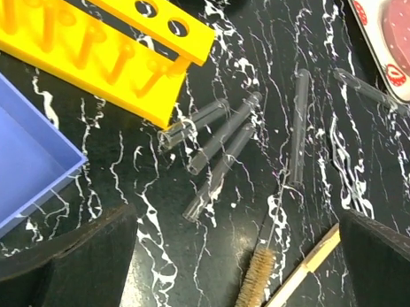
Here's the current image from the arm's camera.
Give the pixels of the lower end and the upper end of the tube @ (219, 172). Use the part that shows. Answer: (188, 220) and (250, 124)
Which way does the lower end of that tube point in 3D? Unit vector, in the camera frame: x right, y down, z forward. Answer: x=-0.51, y=0.72, z=-0.47
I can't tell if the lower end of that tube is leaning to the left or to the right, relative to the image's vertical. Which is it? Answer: to the left
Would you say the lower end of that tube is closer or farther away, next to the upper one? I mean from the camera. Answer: closer
